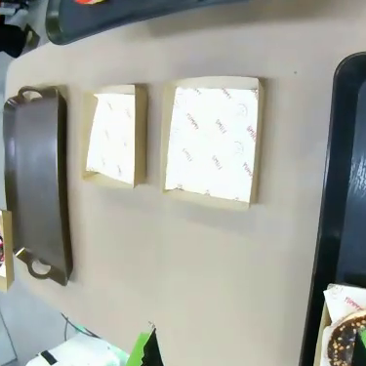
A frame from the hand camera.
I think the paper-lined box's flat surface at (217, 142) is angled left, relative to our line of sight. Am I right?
yep

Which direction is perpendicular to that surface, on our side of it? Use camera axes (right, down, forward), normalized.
x=-0.65, y=0.11, z=-0.76

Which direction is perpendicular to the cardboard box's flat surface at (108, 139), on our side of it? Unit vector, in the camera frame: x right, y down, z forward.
x=-0.65, y=0.10, z=-0.76

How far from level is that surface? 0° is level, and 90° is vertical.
0°

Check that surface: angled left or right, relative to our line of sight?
left

